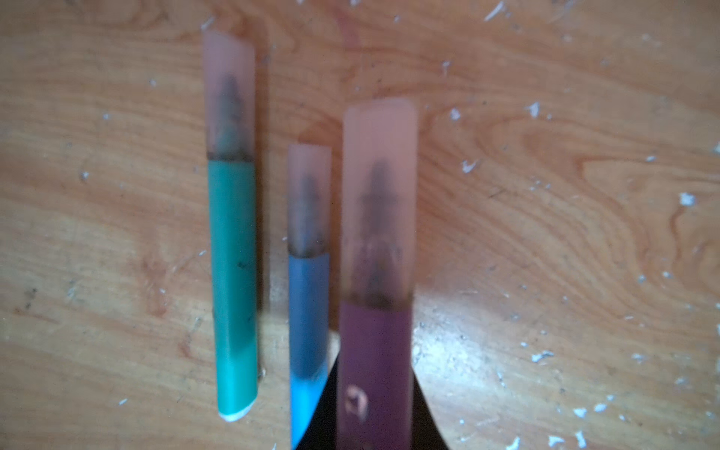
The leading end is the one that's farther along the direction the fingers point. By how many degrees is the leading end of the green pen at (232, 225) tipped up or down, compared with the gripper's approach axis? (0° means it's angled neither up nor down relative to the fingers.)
73° up

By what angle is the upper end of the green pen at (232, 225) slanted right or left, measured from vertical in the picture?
2° left

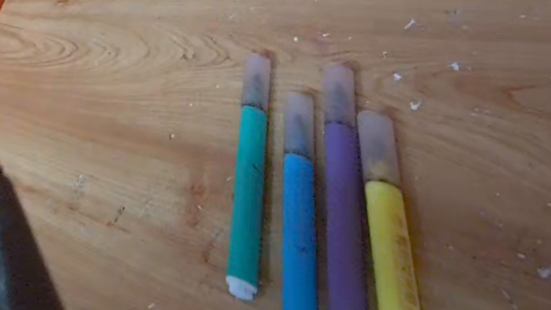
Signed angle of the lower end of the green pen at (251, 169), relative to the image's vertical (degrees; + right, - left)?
-4

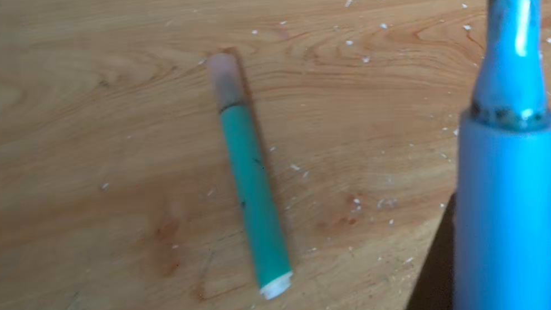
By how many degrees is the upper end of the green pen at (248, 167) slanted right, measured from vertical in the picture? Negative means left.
-13

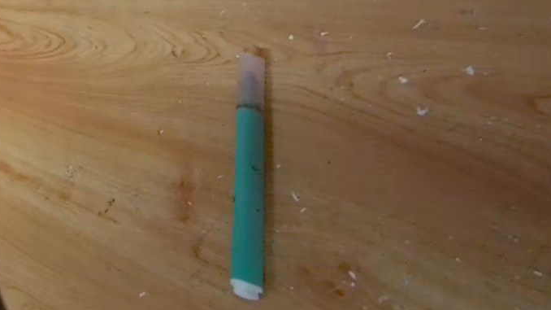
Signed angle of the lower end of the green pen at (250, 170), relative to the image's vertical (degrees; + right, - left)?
-1

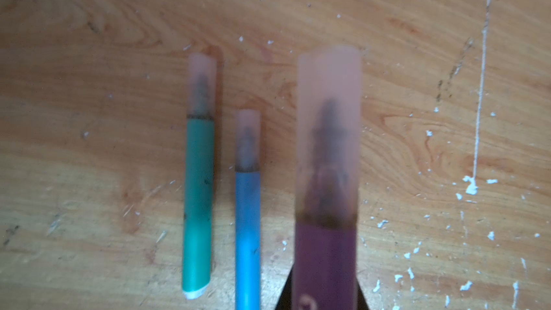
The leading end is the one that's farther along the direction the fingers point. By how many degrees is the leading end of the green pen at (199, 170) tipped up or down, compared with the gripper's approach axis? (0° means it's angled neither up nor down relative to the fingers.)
63° up

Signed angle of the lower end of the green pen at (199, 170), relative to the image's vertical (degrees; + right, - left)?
-2

